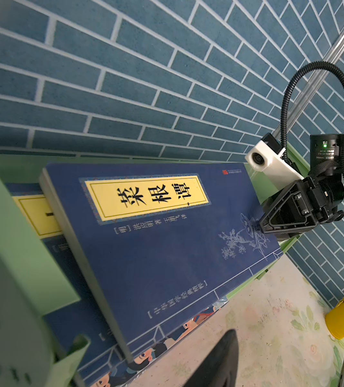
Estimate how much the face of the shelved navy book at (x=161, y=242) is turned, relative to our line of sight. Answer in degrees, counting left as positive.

-26

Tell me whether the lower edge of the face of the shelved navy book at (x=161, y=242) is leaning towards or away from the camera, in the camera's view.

towards

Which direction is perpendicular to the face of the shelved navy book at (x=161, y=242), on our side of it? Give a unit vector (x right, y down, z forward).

(0.46, -0.48, -0.74)

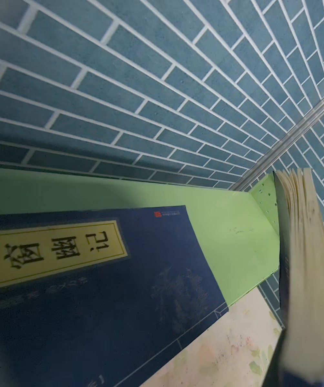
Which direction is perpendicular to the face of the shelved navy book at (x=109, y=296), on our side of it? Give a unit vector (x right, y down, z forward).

(0.56, -0.43, -0.71)

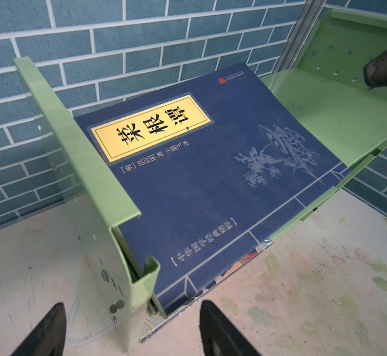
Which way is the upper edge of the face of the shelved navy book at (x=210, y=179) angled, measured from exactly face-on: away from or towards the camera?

away

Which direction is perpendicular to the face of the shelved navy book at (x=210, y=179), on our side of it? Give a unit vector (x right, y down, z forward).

(0.38, -0.52, -0.77)

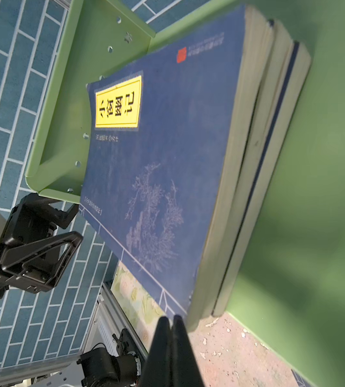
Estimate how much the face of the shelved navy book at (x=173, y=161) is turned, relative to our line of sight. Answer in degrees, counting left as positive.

52

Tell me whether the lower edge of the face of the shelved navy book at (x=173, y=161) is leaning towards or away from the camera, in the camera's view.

towards

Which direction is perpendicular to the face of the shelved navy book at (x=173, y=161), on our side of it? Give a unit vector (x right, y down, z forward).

(-0.78, -0.07, -0.62)

